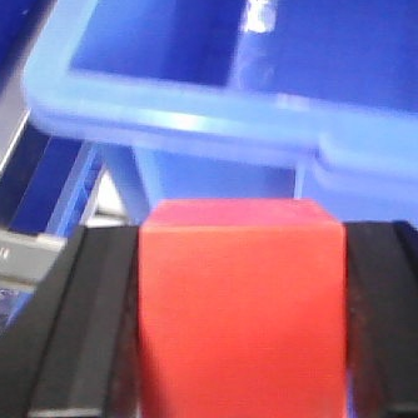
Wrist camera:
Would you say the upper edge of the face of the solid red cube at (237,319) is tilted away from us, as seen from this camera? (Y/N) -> N
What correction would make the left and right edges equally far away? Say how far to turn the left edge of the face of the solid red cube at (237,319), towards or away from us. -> Turn it 5 degrees away from us.
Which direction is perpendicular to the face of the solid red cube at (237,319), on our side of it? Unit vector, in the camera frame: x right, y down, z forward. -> x=0.03, y=0.18, z=-0.98
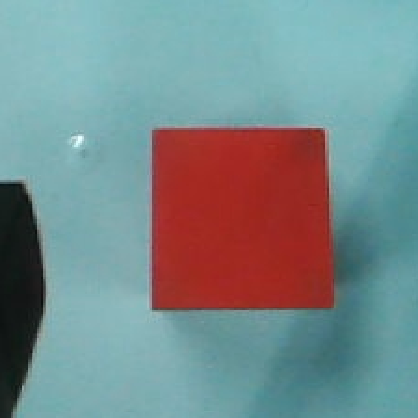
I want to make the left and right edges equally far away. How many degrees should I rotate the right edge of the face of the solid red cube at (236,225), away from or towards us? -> Turn it 4 degrees towards us.
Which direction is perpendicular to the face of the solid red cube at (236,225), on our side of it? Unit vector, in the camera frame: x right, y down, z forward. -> x=0.04, y=-0.05, z=-1.00
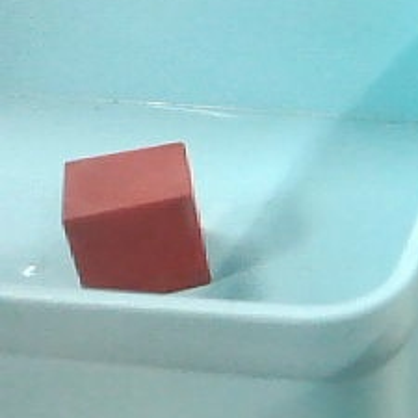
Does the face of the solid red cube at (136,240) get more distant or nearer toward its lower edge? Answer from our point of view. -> More distant.
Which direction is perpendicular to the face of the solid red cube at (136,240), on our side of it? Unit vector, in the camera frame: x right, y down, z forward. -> x=0.13, y=0.52, z=-0.85
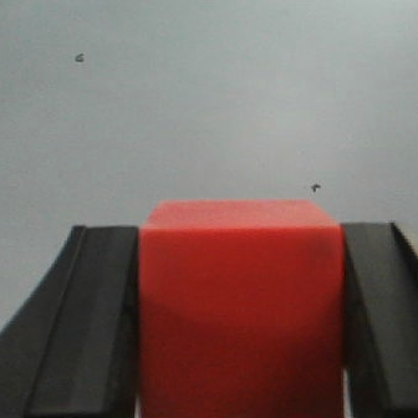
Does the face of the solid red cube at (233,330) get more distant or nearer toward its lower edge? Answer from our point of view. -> More distant.
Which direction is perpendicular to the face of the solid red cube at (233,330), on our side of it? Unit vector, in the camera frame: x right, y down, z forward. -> x=-0.02, y=0.31, z=-0.95
